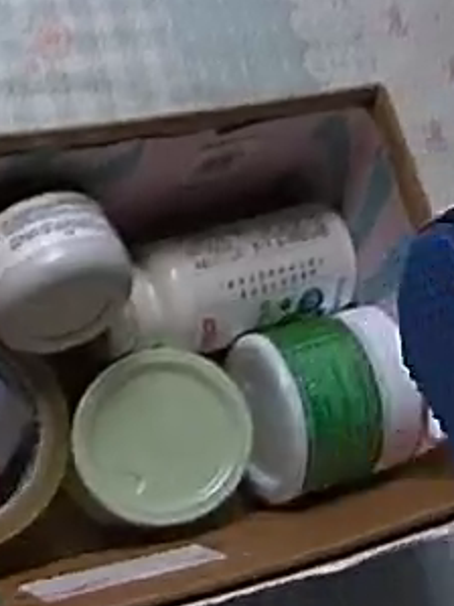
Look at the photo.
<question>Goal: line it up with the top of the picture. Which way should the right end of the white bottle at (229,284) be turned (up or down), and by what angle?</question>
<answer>turn it down by 18°</answer>
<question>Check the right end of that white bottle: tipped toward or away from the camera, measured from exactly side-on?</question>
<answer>away</answer>
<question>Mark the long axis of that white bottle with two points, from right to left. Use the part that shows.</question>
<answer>(353,240) and (104,324)</answer>
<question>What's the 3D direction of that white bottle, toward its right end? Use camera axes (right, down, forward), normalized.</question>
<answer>(0.90, -0.29, 0.33)</answer>
